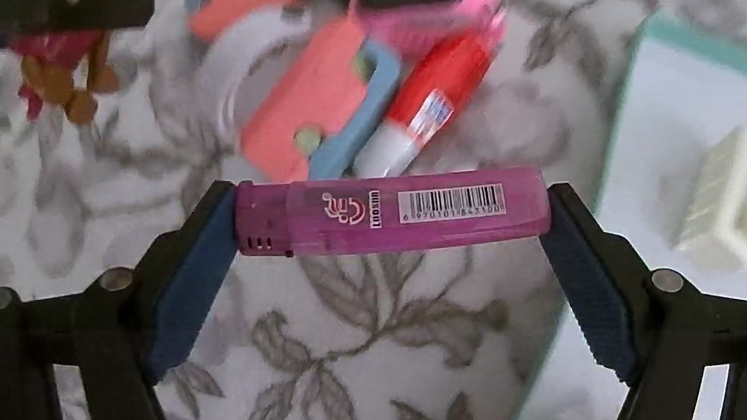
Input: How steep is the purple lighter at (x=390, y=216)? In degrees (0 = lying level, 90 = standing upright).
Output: 5 deg.
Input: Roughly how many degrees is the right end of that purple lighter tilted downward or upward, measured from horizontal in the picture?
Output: Upward by 4 deg.
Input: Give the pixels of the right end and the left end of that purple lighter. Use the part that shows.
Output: (x=547, y=199) and (x=232, y=221)
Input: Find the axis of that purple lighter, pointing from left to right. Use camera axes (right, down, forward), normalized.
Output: x=1.00, y=-0.07, z=-0.02
